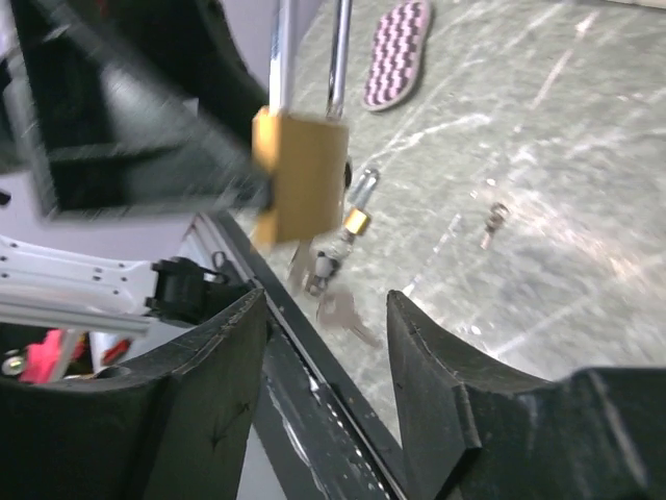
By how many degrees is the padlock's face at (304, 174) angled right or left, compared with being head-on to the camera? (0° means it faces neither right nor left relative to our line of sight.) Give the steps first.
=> Normal (right, down, forward): [0.83, 0.12, -0.54]
Result: 52° right
